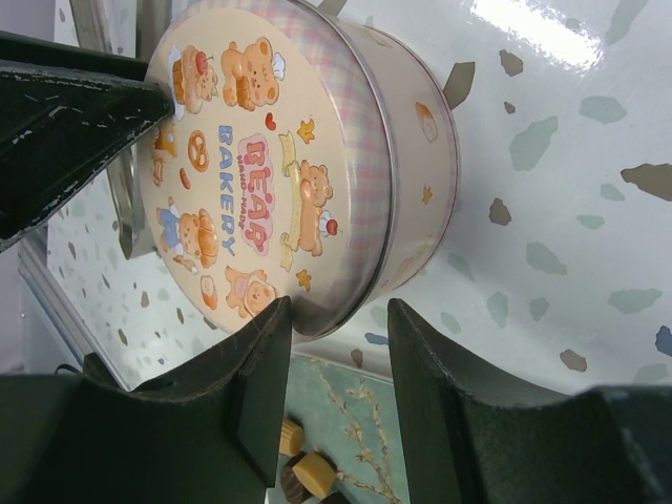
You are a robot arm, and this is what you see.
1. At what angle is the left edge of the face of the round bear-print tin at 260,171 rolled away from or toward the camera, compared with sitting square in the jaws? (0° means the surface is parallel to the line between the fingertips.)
37 degrees away
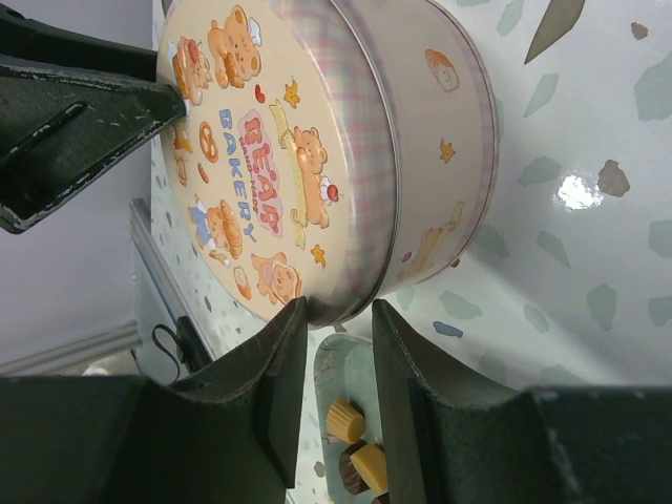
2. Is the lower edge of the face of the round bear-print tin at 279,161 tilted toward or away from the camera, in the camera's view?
away
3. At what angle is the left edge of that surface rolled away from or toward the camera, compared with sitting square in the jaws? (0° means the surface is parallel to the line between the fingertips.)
46 degrees away
